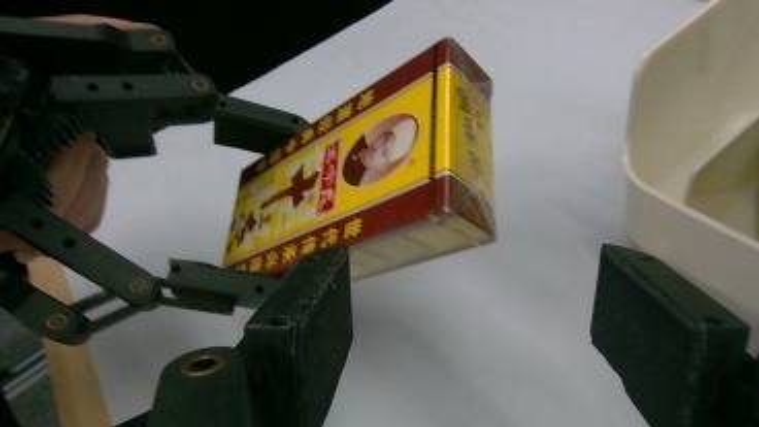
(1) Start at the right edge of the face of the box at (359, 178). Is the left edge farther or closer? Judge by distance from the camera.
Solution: farther
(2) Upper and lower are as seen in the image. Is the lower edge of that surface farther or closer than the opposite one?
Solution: closer
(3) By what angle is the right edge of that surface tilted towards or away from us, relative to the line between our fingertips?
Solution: 39° towards
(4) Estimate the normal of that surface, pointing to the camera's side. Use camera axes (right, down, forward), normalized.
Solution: [-0.71, -0.33, -0.62]
